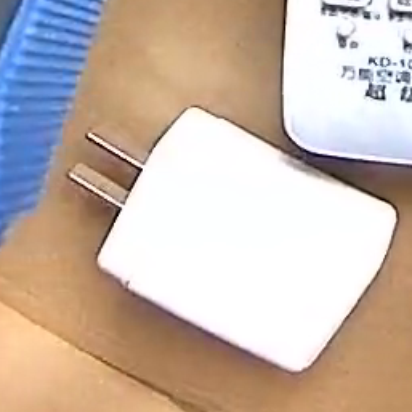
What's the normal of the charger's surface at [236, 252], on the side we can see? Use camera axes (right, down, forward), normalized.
(-0.27, 0.43, -0.86)
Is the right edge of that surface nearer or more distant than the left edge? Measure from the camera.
Nearer
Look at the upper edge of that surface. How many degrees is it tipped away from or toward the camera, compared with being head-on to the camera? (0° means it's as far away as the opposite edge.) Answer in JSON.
{"direction": "toward", "degrees": 29}
